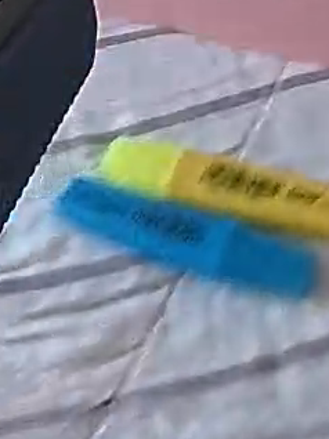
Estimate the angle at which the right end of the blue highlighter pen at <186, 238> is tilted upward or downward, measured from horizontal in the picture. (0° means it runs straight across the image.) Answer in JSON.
{"direction": "down", "degrees": 18}
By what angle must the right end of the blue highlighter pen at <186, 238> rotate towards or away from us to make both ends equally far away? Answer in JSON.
{"turn": "away", "degrees": 25}
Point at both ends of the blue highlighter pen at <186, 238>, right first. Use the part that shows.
<316, 277> and <59, 191>
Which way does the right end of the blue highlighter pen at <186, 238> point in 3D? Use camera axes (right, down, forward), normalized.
(0.85, 0.28, -0.44)
